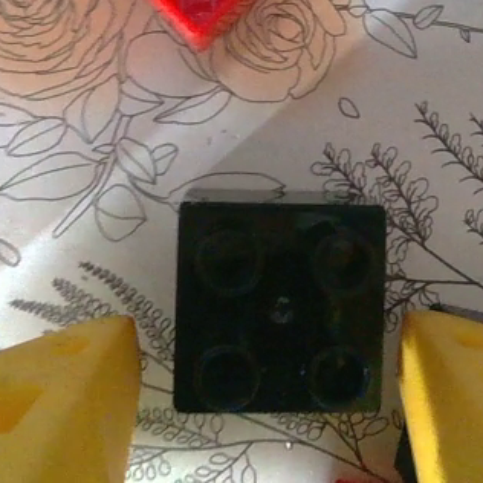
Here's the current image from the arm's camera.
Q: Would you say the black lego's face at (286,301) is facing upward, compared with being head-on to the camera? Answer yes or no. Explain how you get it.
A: Normal (right, down, forward): x=0.04, y=0.19, z=-0.98
Result: No
